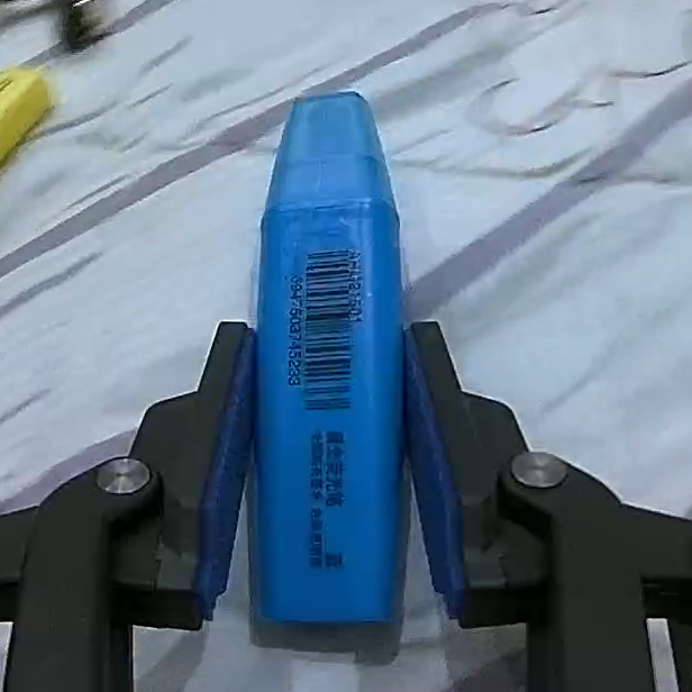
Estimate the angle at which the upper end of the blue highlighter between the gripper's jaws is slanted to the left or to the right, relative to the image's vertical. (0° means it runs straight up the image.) Right by 2°.
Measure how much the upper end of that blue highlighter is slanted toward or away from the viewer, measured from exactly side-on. Away by 18°.
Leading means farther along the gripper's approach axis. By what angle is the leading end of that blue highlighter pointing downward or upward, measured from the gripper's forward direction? Up by 44°.
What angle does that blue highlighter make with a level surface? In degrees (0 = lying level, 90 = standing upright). 7°.
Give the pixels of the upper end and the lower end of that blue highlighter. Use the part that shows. (x=338, y=92) and (x=321, y=654)
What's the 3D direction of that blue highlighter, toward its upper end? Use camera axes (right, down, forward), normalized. x=0.02, y=-0.95, z=0.30
